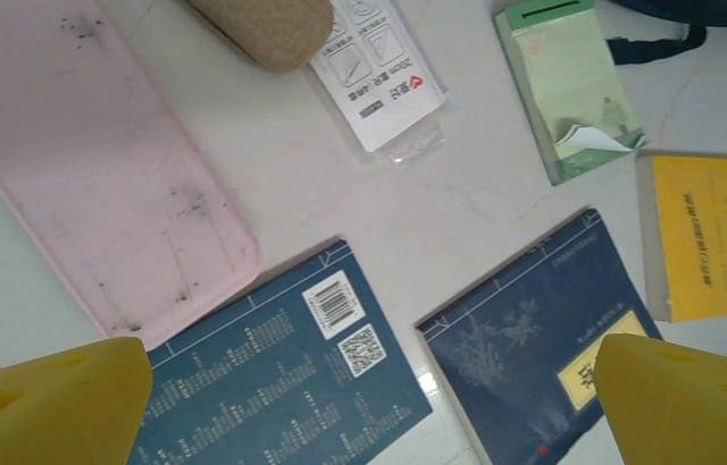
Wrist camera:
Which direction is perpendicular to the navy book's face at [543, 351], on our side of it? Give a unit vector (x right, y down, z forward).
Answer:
[0.31, -0.10, -0.95]
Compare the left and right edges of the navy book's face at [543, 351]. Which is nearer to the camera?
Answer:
left
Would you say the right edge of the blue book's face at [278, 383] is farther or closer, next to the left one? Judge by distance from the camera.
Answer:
farther
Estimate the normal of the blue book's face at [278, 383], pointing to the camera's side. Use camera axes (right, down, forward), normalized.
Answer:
[0.36, -0.04, -0.93]
